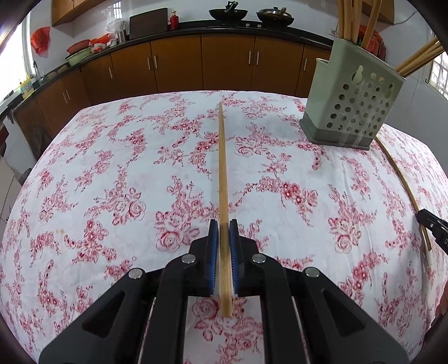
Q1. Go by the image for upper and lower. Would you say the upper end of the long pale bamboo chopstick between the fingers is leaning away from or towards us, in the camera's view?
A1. away

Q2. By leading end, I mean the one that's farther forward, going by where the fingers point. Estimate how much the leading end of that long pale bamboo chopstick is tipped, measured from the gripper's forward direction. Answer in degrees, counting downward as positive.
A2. -35

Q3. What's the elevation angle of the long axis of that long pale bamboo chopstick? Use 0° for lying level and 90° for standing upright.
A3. 1°

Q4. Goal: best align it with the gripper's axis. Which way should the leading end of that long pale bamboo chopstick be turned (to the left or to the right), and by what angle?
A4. turn it 1° right

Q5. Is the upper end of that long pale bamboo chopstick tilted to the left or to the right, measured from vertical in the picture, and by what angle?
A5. 2° left

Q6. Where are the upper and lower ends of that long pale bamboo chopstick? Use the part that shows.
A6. (221, 102) and (226, 317)

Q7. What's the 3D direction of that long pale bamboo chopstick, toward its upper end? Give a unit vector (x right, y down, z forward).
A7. [-0.02, -0.77, 0.64]

